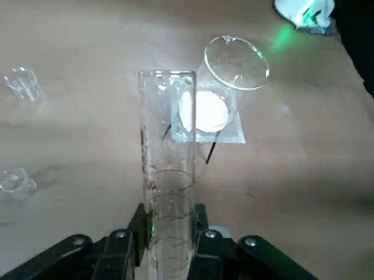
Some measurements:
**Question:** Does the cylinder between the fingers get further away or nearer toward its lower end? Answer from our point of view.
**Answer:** further away

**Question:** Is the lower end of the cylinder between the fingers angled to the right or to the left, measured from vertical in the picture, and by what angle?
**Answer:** right by 1 degree

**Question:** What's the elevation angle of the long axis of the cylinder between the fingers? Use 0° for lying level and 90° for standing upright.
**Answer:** 37 degrees

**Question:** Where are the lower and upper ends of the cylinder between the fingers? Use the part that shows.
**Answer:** (171, 279) and (168, 71)

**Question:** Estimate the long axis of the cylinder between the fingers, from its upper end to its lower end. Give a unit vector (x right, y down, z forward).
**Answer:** x=0.00, y=0.98, z=0.22

